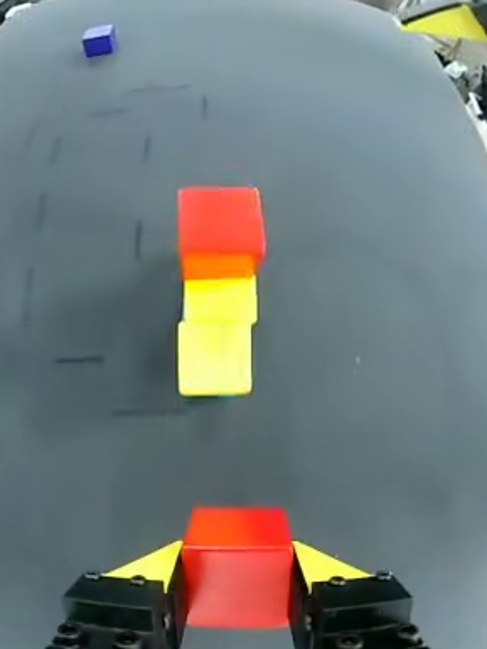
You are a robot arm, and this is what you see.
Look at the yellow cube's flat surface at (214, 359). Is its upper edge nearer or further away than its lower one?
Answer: further away
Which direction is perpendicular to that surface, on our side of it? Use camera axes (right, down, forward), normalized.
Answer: x=0.16, y=-0.24, z=-0.96
